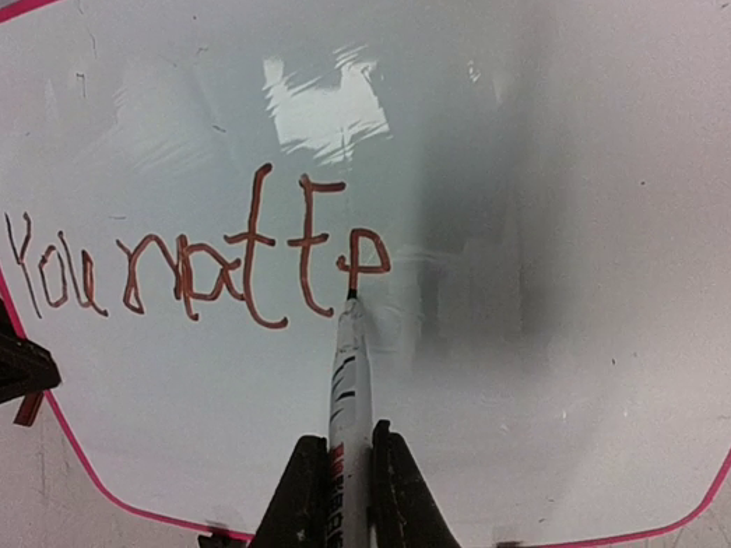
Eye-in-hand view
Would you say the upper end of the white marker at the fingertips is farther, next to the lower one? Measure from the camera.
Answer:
yes
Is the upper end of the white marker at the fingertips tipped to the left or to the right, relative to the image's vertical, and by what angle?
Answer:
1 degree right
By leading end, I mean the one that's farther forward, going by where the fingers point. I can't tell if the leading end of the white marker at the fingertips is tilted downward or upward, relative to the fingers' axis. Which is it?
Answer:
down
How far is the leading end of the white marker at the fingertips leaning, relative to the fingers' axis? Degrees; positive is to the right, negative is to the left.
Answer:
1
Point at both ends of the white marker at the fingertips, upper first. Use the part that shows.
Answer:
(x=353, y=294) and (x=349, y=547)
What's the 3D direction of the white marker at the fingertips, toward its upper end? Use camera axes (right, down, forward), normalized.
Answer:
x=-0.02, y=-0.31, z=0.95
